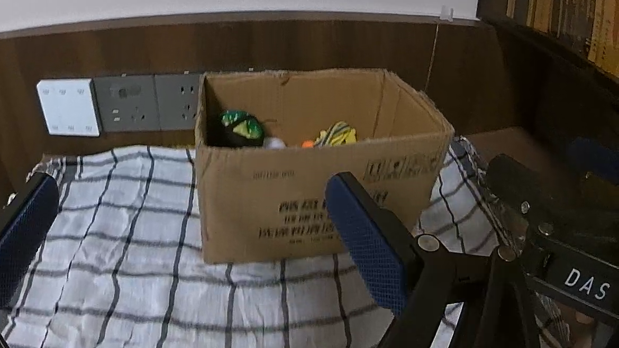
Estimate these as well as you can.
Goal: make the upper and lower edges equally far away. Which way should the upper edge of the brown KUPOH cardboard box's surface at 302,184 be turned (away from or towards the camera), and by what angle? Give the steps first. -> Normal (right, down, forward): x=0.23, y=0.65, z=-0.73
Result: Turn it away from the camera by 43 degrees
